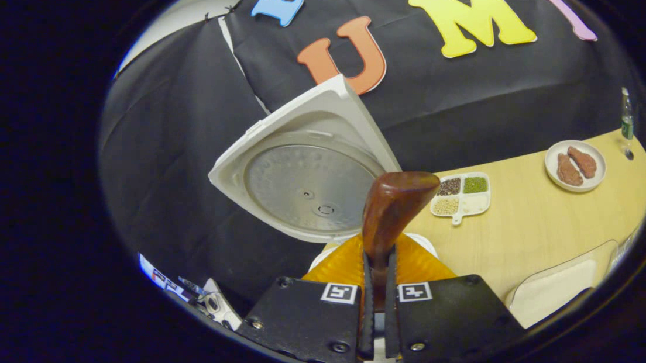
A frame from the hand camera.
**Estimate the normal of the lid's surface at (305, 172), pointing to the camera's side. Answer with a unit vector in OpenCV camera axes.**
x=-0.16, y=0.69, z=-0.70

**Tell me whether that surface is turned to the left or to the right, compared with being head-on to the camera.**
Left

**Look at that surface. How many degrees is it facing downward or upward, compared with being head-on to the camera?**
42 degrees down

